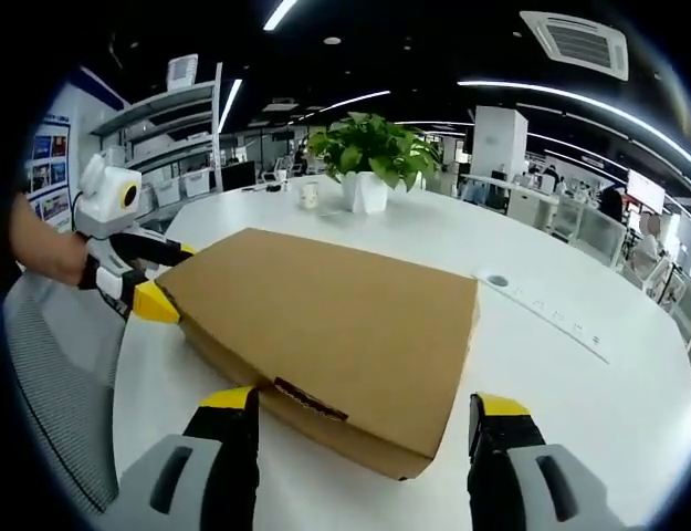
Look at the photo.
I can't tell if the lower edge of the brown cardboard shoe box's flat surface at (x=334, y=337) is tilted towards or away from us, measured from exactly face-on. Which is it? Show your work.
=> Normal (right, down, forward): x=-0.04, y=-0.87, z=-0.48
Result: Towards
